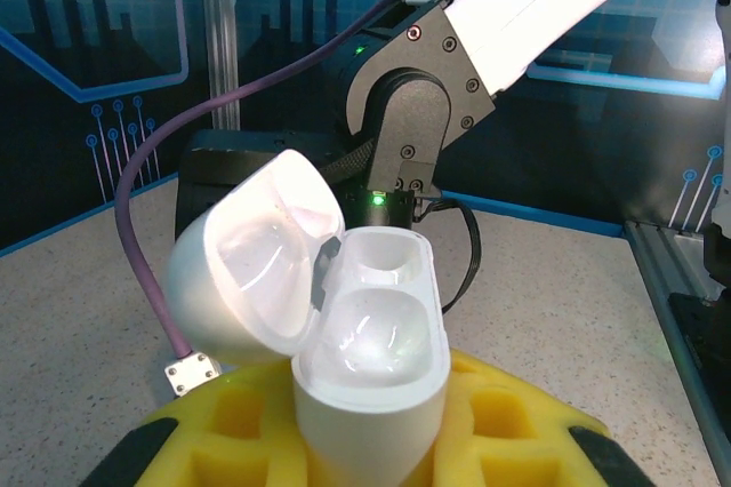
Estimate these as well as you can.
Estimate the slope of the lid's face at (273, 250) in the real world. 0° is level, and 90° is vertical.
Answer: 52 degrees
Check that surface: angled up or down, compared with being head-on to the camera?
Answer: up
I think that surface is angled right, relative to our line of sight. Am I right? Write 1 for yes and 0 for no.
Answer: 1
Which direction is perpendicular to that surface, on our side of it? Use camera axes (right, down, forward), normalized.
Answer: x=0.82, y=-0.45, z=-0.34
